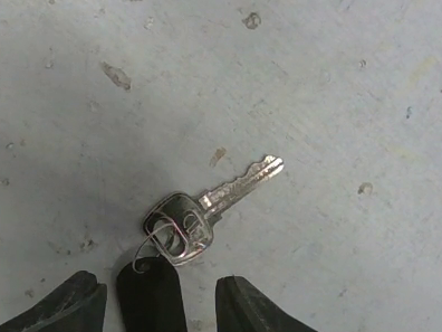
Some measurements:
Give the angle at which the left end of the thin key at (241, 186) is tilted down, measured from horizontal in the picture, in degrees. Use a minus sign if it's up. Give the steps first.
Ends: left (201, 212); right (281, 159)
Result: 33

